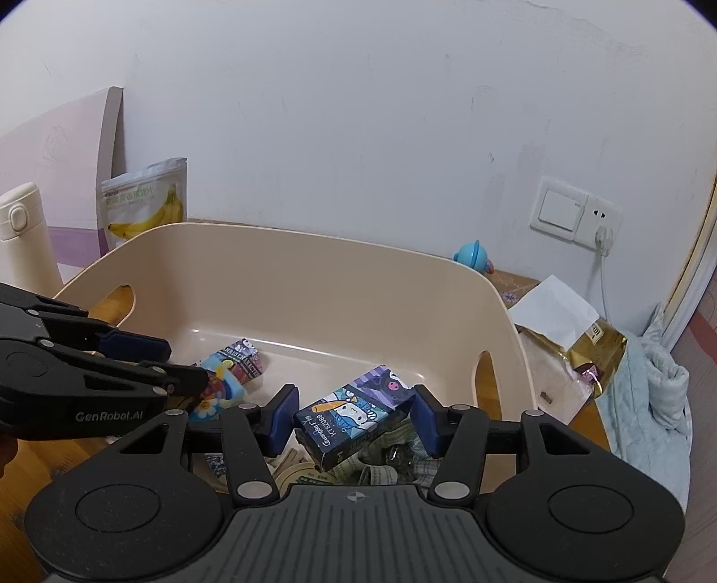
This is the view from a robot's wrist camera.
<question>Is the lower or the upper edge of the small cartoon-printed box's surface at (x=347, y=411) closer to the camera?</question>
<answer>lower</answer>
